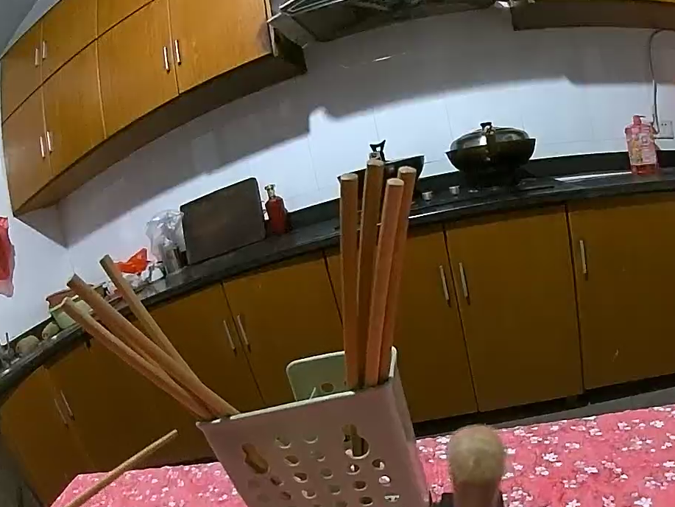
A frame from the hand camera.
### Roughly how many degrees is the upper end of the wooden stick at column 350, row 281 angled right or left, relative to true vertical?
right by 12°

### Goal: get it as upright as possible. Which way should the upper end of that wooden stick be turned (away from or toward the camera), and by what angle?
turn it away from the camera by 24°

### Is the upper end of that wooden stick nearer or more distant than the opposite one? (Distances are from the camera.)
nearer

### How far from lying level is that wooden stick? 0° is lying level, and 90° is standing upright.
64°

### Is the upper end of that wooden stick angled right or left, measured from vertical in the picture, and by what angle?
0°

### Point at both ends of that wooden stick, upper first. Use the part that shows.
column 352, row 173 and column 353, row 389

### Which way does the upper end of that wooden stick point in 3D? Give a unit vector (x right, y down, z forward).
[-0.03, -0.86, -0.51]

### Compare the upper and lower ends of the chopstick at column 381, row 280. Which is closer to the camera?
the upper end

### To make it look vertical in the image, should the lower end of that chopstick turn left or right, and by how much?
turn it right by 8°

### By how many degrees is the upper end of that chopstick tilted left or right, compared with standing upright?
right by 18°

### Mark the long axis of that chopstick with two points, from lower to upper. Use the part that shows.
column 369, row 384 and column 397, row 178

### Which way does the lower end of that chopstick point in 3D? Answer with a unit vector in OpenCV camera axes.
[-0.04, 0.84, 0.54]

